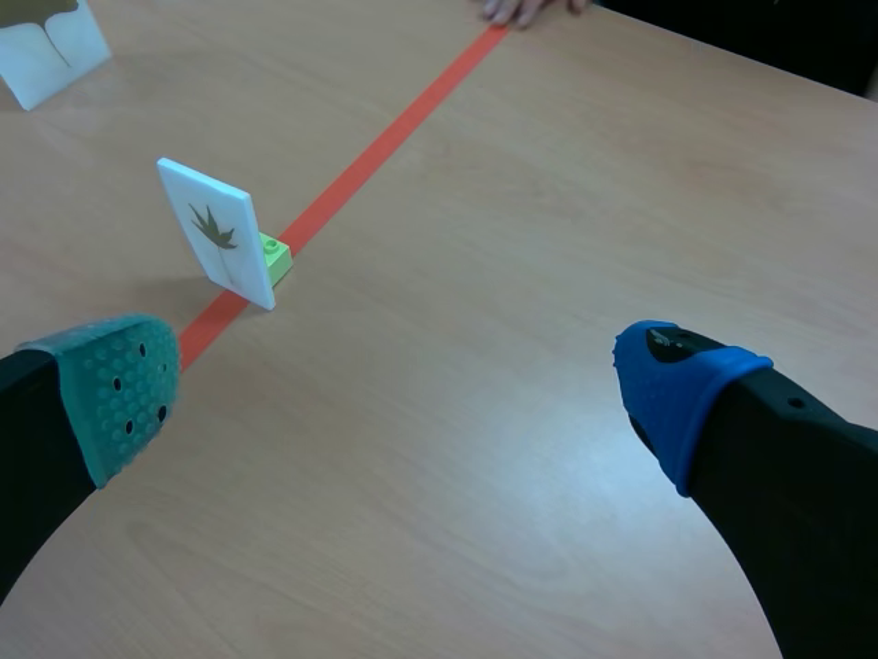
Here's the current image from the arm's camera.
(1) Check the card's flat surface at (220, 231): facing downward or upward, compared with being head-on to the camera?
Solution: down
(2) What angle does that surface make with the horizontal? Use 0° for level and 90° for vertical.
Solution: 86°
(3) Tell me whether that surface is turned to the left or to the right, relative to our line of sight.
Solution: left
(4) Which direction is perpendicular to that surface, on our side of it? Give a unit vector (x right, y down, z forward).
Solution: x=-0.43, y=0.73, z=-0.54
